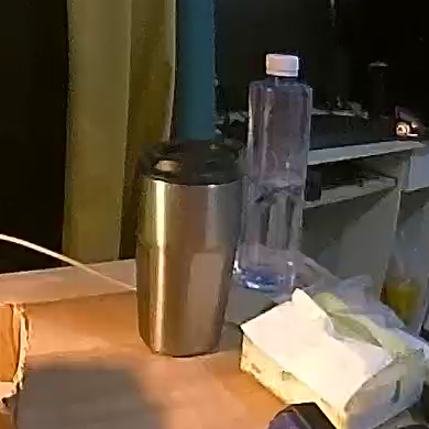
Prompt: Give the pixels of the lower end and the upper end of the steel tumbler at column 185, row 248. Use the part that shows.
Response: column 180, row 355 and column 187, row 141

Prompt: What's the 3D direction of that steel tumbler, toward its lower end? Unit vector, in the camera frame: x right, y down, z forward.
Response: [-0.03, 0.93, 0.36]

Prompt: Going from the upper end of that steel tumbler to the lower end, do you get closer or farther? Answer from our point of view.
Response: Farther

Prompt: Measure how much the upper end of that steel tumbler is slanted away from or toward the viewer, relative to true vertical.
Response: 2 degrees toward

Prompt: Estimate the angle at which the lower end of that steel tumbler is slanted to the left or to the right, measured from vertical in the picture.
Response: 2 degrees left

